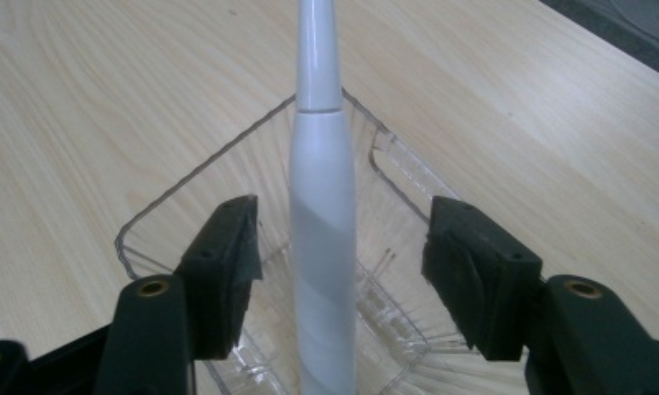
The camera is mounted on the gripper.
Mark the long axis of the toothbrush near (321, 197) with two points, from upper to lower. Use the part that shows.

(317, 0) and (325, 394)

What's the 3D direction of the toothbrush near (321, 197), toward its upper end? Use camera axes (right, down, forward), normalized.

[-0.02, -0.98, -0.21]

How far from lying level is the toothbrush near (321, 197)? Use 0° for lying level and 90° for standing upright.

36°

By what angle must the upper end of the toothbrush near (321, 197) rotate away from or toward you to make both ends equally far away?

turn it away from me by 16°

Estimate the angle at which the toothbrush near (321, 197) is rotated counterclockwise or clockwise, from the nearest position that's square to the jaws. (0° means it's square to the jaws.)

CCW by 2°

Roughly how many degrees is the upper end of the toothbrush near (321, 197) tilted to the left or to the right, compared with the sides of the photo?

left by 1°

